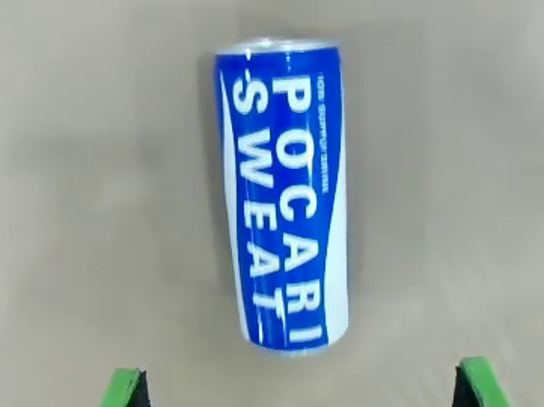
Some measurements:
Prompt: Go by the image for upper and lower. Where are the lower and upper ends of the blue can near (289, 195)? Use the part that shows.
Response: (295, 351) and (283, 38)

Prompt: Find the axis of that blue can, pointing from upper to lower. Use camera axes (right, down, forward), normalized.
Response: [0.05, 0.94, 0.35]

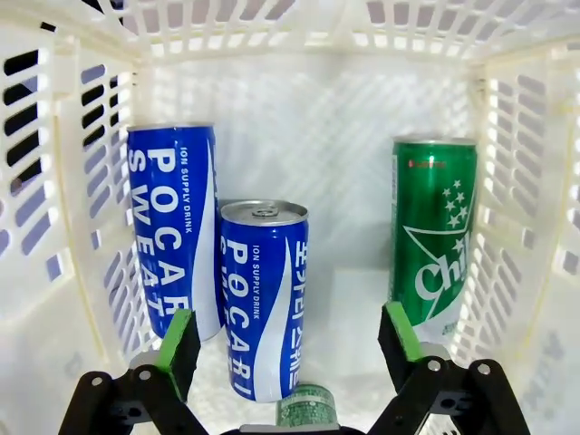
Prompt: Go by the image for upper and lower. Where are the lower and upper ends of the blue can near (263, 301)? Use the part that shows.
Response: (264, 401) and (263, 200)

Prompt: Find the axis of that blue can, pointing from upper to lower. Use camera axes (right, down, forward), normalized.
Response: [-0.03, 0.96, 0.27]

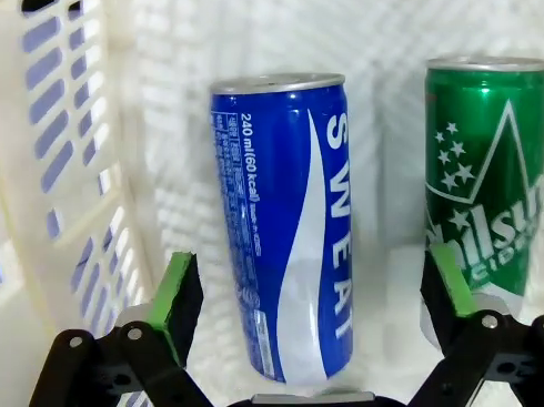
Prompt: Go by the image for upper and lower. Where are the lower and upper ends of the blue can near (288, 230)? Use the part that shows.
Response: (307, 386) and (272, 74)

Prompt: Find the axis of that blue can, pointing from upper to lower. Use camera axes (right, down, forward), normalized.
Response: [0.11, 0.93, 0.36]

